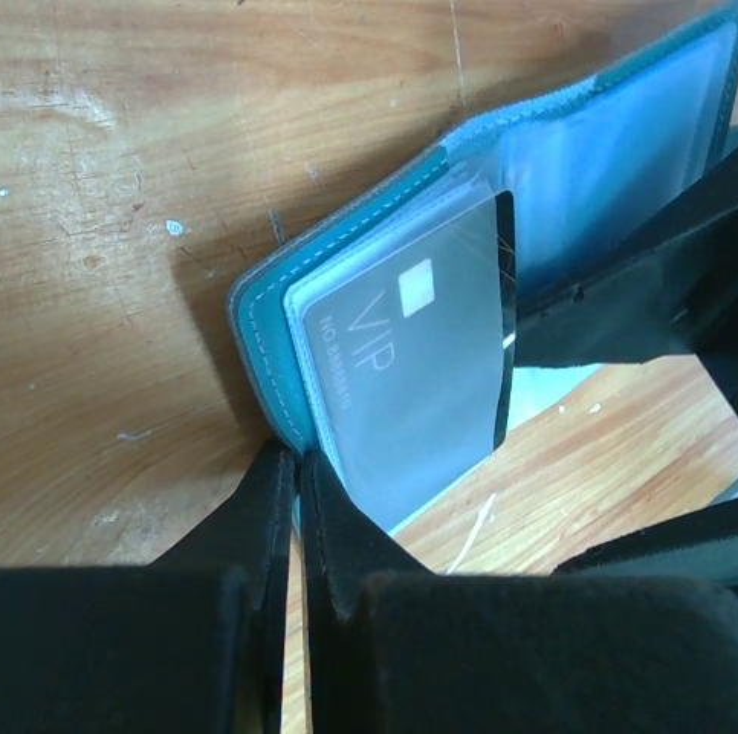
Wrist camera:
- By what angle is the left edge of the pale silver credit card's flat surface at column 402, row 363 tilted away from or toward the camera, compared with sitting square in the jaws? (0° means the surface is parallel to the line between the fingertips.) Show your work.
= Normal (right, down, forward): (0.64, 0.42, -0.65)
Line between the fingertips: (1.00, 0.02, 0.09)
Result: 36° toward the camera.
